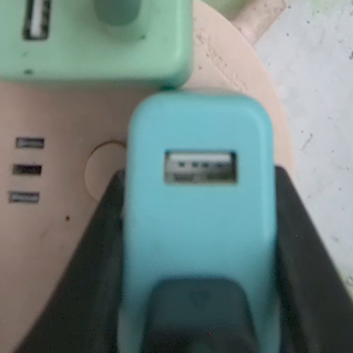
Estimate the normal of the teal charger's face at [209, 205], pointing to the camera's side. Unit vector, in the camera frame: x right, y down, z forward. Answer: [-0.01, 0.11, -0.99]
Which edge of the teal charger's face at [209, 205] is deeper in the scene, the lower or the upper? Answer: Lower
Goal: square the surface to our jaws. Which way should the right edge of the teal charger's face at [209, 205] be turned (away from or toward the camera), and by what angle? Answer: Turn it 1° toward the camera
